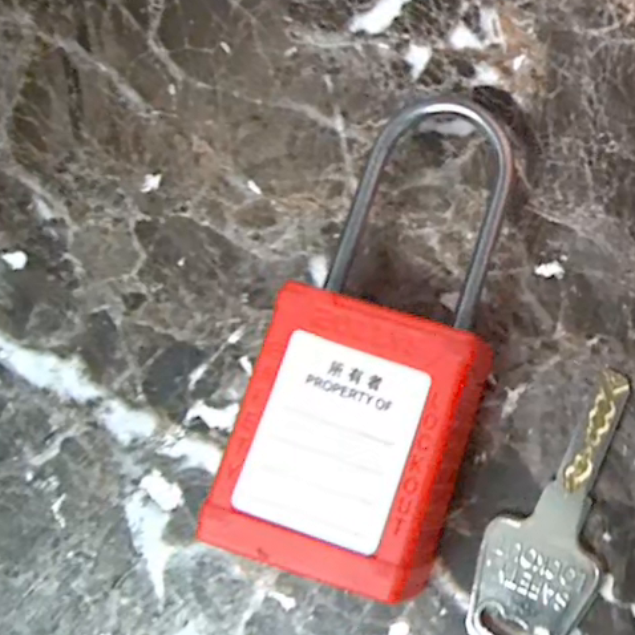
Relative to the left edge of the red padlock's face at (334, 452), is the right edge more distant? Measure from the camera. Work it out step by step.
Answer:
Normal (right, down, forward): x=-0.35, y=-0.16, z=-0.92
Result: no
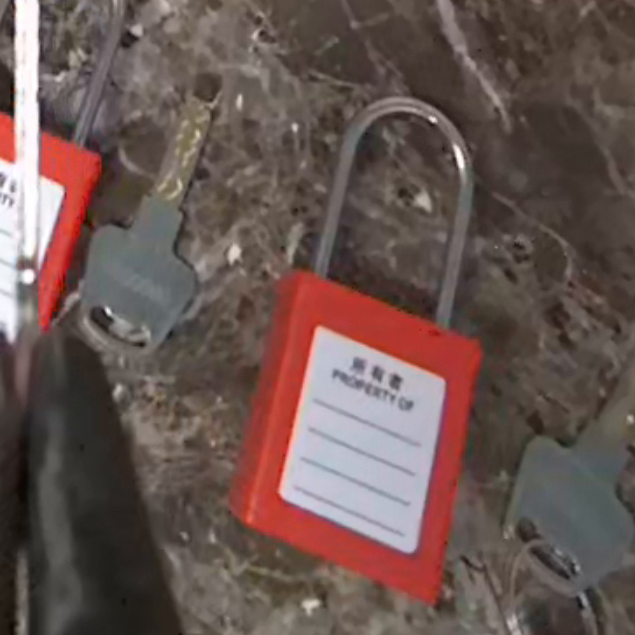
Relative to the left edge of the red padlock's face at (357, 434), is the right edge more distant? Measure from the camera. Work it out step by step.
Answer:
Normal (right, down, forward): x=0.23, y=0.00, z=-0.97
Result: yes
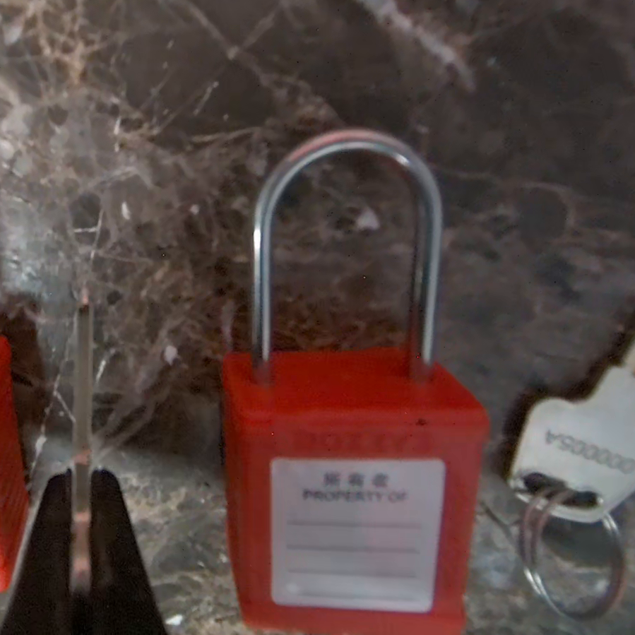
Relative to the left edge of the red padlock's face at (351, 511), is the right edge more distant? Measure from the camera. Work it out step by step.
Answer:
Normal (right, down, forward): x=0.28, y=0.42, z=-0.87
Result: yes
